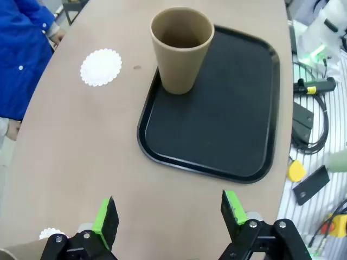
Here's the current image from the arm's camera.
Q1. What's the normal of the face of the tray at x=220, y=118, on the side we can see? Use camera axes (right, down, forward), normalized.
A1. x=0.03, y=-0.25, z=-0.97

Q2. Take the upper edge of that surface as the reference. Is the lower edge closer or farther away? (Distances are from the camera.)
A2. closer

